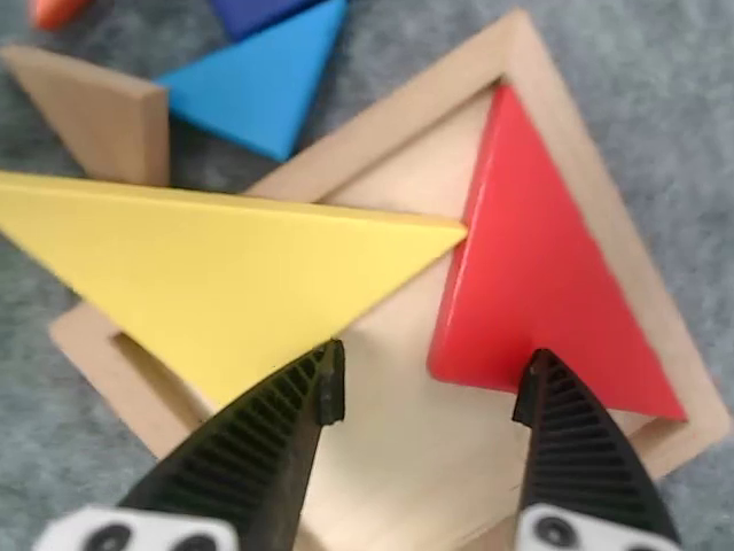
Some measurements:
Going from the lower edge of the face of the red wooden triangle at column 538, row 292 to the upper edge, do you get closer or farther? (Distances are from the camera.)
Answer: Closer.
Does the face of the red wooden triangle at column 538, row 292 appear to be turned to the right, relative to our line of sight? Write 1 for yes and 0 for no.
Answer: 1
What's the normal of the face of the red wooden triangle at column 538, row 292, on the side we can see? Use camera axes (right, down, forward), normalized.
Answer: (0.16, 0.20, -0.97)
